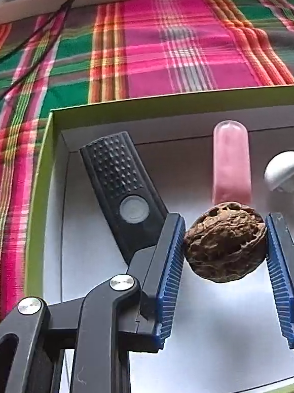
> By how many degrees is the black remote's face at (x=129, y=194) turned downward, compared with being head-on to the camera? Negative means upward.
-33
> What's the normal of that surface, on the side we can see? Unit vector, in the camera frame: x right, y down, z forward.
(-0.11, -0.53, -0.84)
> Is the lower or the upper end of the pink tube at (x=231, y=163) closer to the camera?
lower
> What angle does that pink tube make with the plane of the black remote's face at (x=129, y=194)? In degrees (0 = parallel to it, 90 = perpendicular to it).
10 deg
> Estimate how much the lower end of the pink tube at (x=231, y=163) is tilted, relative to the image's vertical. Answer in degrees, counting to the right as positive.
2
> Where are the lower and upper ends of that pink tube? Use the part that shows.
(x=233, y=206) and (x=229, y=120)
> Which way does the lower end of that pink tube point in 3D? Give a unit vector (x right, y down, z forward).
(-0.08, 0.93, -0.36)
